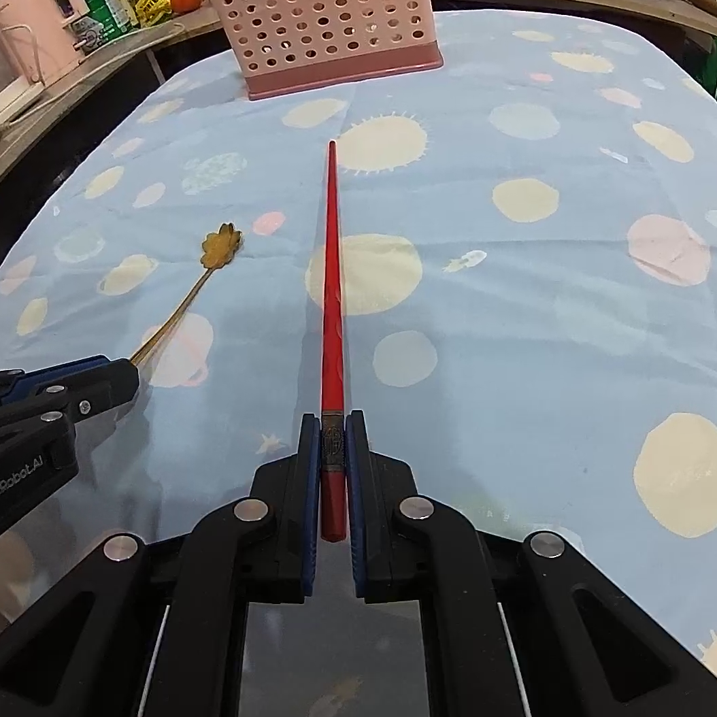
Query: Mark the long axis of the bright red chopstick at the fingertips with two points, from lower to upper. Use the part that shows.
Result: (333,541) and (332,141)
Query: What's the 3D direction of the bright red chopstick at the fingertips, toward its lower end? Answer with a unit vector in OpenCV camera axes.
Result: (0.04, 0.79, -0.61)
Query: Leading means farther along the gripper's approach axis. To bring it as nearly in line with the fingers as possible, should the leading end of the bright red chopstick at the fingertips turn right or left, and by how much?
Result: 0°
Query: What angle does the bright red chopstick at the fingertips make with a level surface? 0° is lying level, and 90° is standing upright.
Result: 6°
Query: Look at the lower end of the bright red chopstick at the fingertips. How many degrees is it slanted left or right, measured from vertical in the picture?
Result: 0°
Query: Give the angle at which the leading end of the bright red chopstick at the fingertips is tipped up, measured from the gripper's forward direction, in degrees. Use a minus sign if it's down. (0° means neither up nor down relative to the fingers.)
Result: 32
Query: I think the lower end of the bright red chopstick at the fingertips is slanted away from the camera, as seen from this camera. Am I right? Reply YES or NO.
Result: NO
